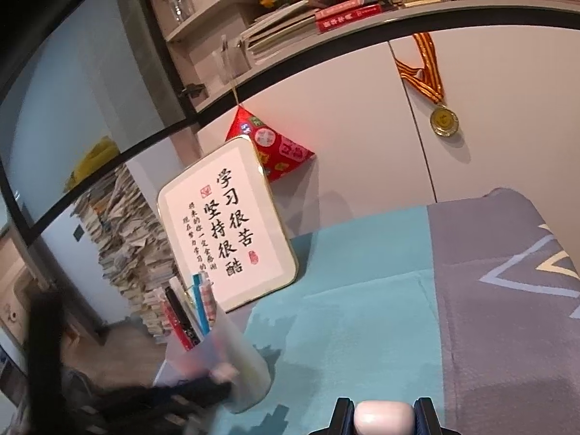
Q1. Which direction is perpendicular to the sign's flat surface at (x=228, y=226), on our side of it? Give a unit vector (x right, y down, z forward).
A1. x=-0.28, y=-0.03, z=-0.96

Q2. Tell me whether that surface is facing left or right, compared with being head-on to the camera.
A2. left

